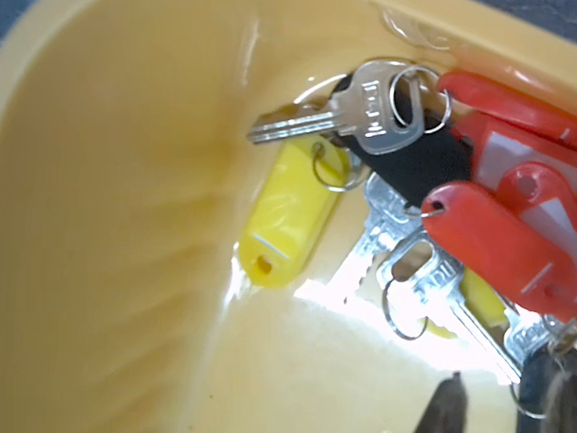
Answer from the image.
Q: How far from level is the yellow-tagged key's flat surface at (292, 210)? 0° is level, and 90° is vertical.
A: 6 degrees.
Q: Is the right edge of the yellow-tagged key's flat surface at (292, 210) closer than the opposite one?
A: Yes.
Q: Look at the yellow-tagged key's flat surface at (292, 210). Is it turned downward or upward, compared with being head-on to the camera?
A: Downward.
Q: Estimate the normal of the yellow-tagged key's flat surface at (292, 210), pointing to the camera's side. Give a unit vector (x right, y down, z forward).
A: (-0.40, 0.29, -0.87)
